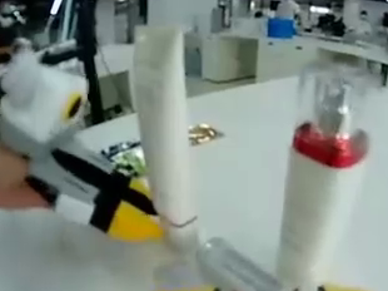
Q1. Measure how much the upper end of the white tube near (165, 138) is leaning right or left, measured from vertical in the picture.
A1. Left by 7°

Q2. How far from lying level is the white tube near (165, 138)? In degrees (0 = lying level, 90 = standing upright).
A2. 86°

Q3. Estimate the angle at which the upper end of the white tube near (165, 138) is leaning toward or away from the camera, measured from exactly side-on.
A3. Toward by 24°

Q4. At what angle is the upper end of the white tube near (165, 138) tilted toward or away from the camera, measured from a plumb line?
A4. Away by 4°

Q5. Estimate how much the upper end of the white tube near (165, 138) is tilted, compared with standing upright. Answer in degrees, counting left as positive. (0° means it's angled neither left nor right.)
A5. 1

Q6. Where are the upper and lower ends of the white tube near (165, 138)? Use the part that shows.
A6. (159, 24) and (185, 251)

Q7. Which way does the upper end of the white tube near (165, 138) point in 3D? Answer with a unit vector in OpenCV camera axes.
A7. [-0.08, -0.92, -0.38]

